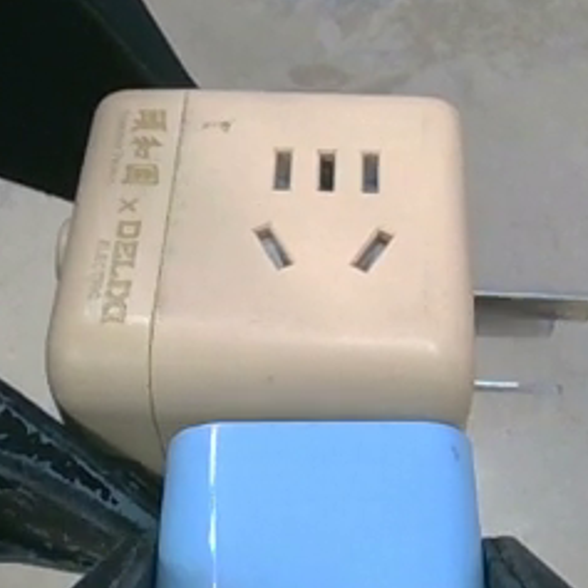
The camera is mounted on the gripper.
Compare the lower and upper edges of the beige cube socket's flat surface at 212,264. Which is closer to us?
Lower.
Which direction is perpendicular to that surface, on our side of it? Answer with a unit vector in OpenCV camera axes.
(-0.03, -0.60, -0.80)
